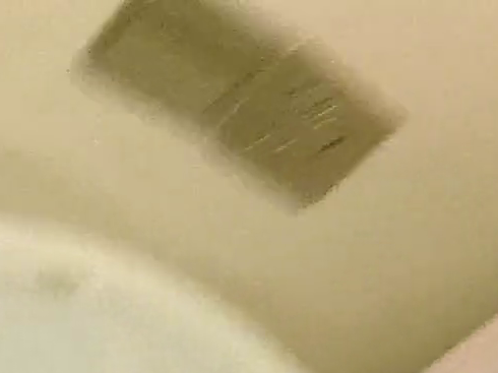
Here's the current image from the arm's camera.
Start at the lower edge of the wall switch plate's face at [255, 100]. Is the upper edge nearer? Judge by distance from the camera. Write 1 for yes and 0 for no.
1

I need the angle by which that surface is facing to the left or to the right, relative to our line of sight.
Right by 7°.

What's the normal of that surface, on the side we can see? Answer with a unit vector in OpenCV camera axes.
(0.10, 0.43, -0.90)

